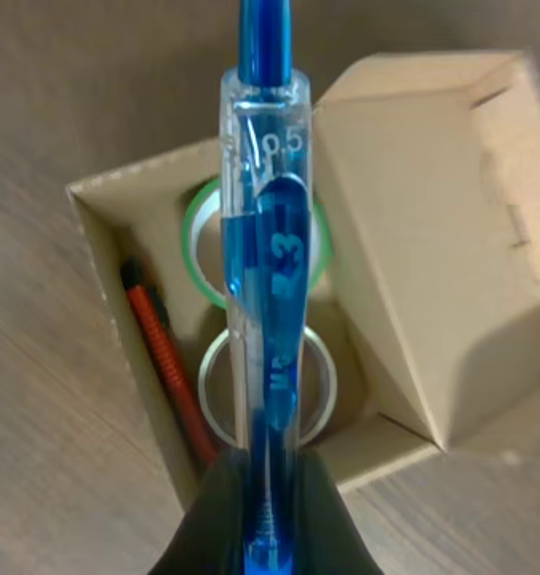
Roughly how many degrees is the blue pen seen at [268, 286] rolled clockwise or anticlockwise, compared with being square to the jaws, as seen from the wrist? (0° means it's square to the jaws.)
1 degree anticlockwise

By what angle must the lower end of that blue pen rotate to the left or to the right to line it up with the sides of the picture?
Turn it 1 degree left

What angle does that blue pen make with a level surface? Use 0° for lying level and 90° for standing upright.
15 degrees

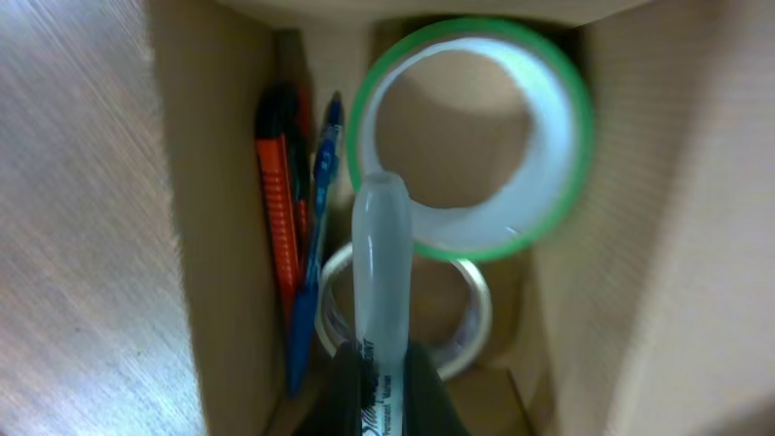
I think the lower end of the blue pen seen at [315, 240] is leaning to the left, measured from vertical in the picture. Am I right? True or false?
True

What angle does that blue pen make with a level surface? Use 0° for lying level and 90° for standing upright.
14 degrees

